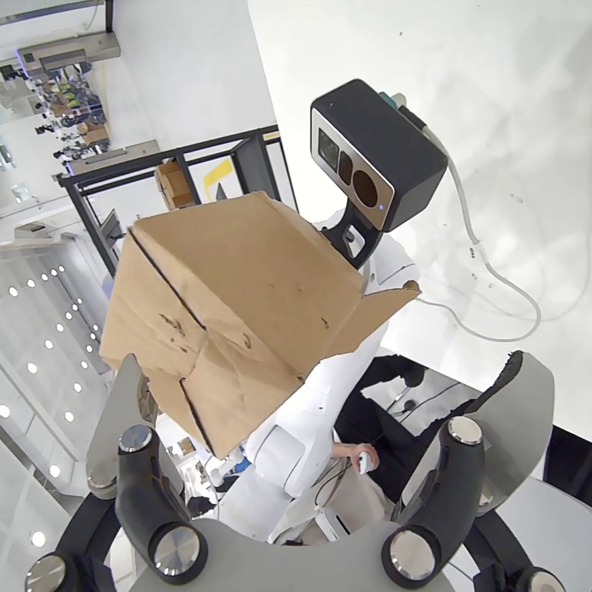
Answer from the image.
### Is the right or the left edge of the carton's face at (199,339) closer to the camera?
The right edge.

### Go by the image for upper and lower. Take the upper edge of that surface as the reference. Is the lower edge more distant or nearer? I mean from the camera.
More distant.

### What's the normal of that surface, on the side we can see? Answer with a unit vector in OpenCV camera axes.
(-0.39, 0.36, -0.85)

